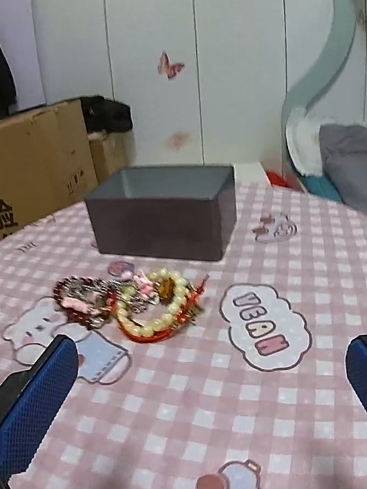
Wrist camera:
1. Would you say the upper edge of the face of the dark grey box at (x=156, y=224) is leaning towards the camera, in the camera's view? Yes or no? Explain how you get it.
Normal (right, down, forward): (-0.30, 0.52, -0.80)
Result: Yes.
